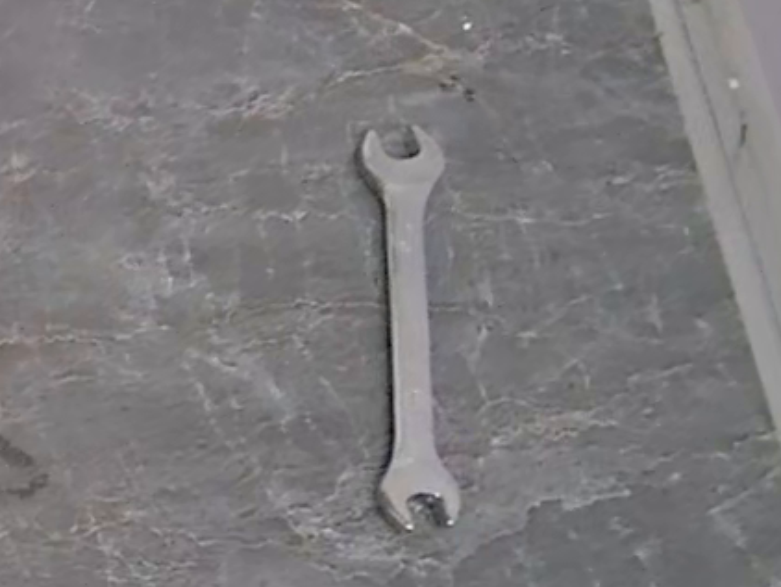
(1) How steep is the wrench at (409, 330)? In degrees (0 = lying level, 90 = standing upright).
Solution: 0°
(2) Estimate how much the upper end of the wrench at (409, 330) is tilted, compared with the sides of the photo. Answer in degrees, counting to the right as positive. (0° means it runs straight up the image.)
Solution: -2
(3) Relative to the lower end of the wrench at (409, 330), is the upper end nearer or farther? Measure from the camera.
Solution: farther
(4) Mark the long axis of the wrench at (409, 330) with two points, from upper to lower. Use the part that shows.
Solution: (402, 123) and (416, 530)
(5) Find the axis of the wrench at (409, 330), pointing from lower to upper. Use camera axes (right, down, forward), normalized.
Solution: (-0.07, -0.82, 0.57)
